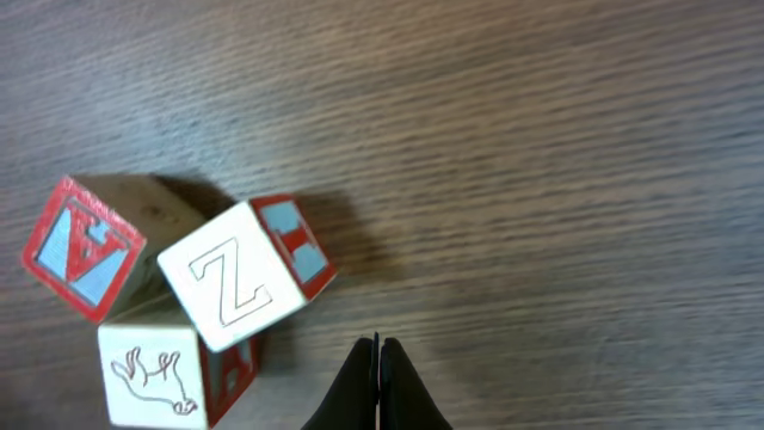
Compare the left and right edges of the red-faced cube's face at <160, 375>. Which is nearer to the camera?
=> the right edge
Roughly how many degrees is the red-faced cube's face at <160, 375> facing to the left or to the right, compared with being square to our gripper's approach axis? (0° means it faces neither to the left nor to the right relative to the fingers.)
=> 8° to the left
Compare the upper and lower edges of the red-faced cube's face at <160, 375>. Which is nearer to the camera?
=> the upper edge
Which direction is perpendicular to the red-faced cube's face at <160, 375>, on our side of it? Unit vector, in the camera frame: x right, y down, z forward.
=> [-0.12, 0.11, -0.99]
